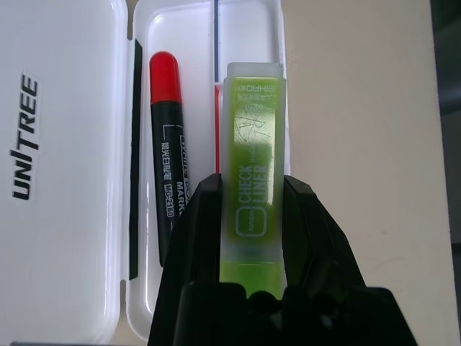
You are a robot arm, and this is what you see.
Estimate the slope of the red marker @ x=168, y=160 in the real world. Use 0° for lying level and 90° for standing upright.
1 degree.
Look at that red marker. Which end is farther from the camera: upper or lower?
The upper end.
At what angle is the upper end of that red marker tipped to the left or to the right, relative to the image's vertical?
To the left by 1 degree.
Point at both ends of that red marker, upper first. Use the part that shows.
x=166, y=52 and x=170, y=265
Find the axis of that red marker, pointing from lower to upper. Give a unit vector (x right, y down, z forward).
x=-0.05, y=-0.99, z=0.15
